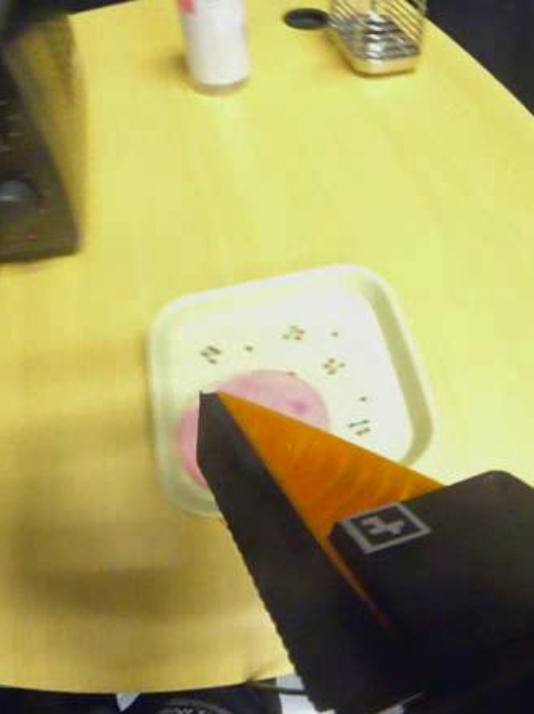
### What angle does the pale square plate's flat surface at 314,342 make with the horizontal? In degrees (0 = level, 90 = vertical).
2°

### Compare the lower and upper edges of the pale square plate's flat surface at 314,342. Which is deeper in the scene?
upper

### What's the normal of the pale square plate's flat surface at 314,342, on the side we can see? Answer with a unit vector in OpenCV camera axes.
(0.05, -0.35, -0.94)

